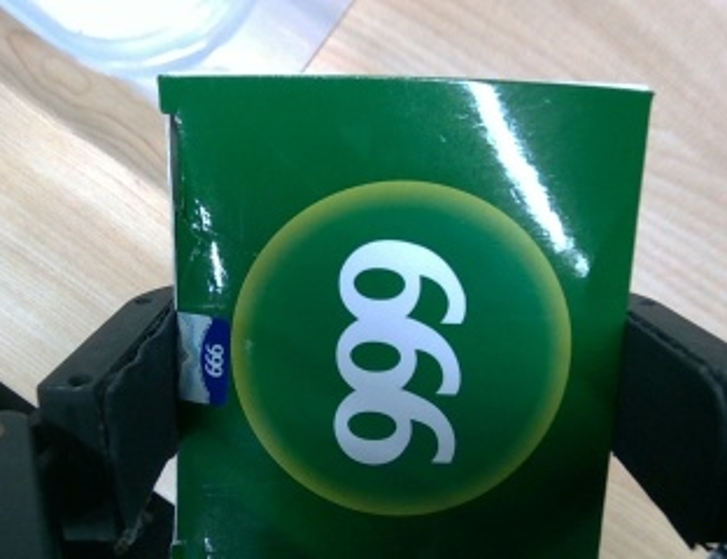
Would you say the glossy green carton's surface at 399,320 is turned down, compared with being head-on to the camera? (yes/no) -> Yes.
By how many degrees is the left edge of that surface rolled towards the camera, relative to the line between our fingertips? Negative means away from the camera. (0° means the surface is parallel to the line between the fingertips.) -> -3
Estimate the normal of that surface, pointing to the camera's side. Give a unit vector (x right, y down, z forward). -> x=0.01, y=0.15, z=-0.99
